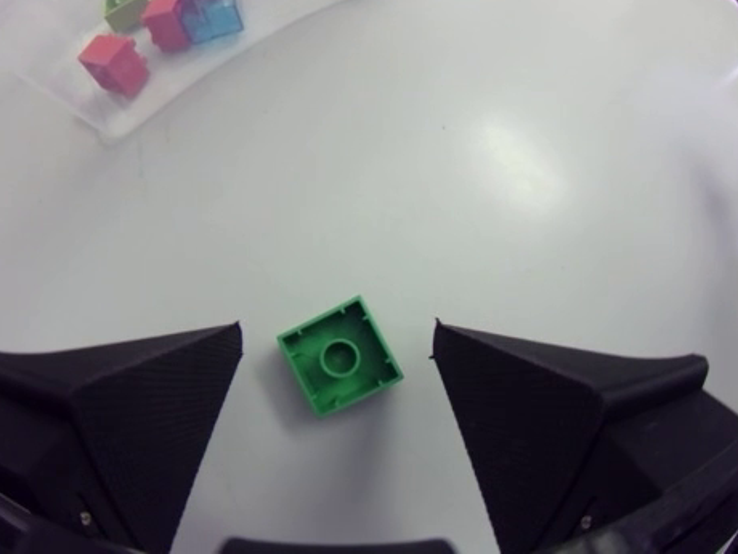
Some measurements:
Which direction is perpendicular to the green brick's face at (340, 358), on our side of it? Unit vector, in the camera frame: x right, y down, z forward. (0.12, -0.23, -0.97)
